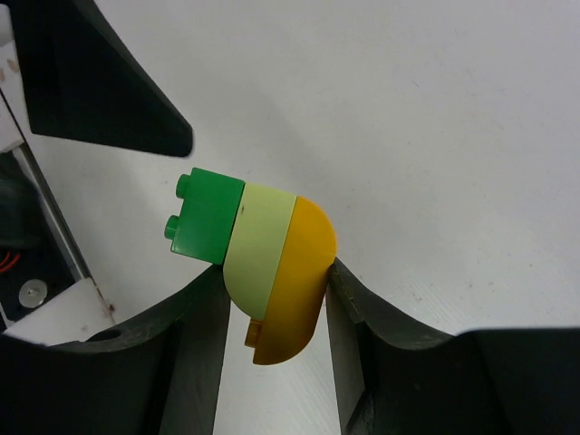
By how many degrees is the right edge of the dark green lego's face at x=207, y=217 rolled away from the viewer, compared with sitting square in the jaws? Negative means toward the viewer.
1

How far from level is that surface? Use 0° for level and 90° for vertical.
20 degrees.

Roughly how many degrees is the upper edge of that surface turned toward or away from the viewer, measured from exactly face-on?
0 degrees.

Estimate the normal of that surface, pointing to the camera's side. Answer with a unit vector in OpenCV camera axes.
x=0.01, y=0.00, z=-1.00

